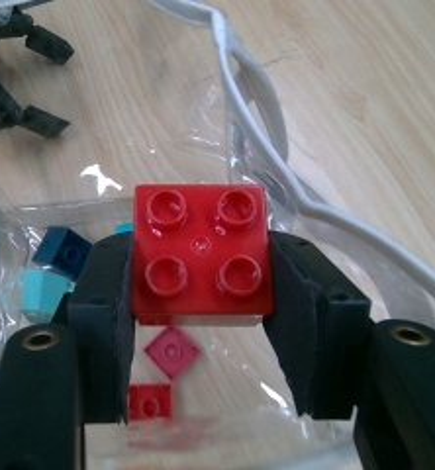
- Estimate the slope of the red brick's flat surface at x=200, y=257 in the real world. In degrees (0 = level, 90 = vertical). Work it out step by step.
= Normal (right, down, forward): (0.11, -0.31, -0.95)
Up: (0.12, -0.34, -0.93)
Result: 2 deg
